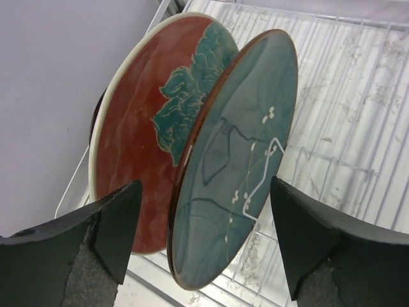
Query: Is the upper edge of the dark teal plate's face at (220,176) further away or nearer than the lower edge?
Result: Nearer
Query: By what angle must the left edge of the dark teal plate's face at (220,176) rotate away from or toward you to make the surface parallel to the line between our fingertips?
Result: Turn it away from me by 57 degrees
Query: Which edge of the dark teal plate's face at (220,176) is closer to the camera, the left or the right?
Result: The left edge
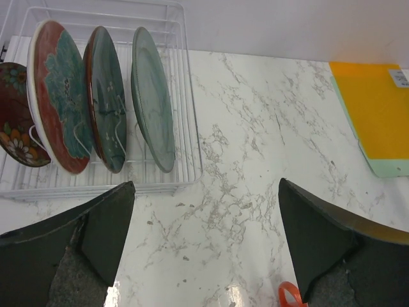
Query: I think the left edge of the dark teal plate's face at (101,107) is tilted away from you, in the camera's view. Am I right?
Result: No
